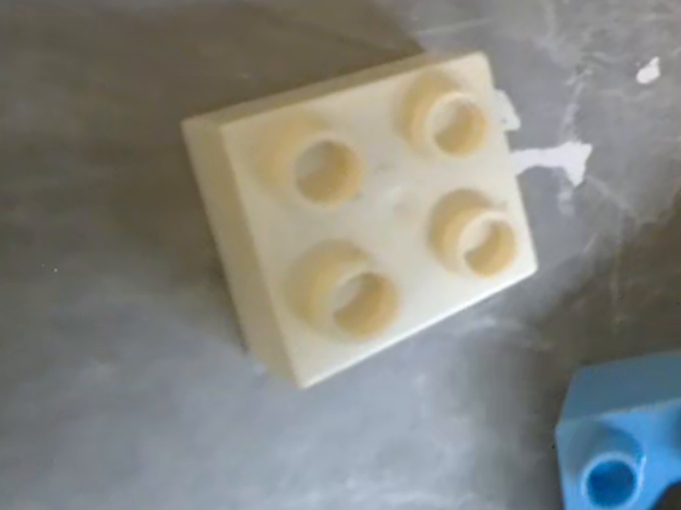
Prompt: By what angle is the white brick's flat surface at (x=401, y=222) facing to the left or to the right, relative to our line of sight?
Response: 20 degrees to the right

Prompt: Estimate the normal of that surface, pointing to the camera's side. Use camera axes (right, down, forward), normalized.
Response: x=0.29, y=0.13, z=-0.95

